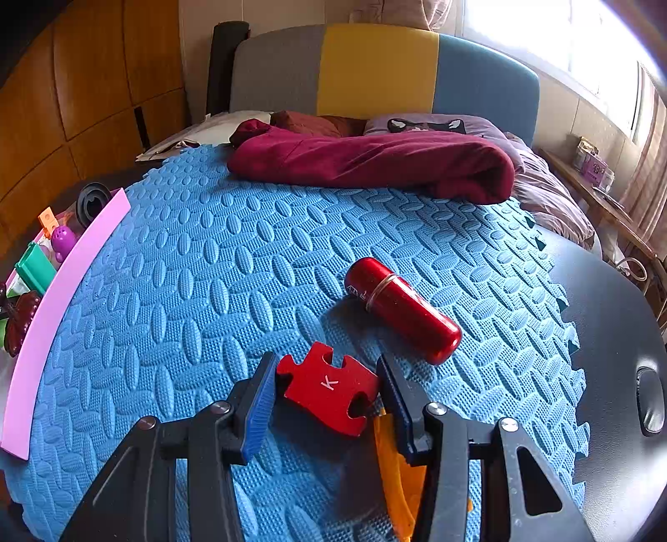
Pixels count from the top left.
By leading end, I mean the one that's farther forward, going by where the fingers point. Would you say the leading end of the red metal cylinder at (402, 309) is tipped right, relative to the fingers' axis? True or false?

false

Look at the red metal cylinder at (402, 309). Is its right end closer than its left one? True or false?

true

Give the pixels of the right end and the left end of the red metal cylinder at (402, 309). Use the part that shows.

(453, 353) and (351, 266)

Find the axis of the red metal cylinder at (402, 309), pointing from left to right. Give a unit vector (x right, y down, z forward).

x=0.68, y=0.58, z=-0.45

